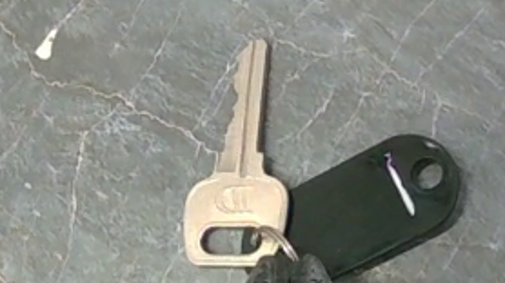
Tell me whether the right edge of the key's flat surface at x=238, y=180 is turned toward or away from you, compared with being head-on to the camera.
toward me

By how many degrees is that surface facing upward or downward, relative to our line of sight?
upward by 17°

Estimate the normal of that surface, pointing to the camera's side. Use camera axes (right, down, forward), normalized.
[-0.34, -0.31, -0.89]

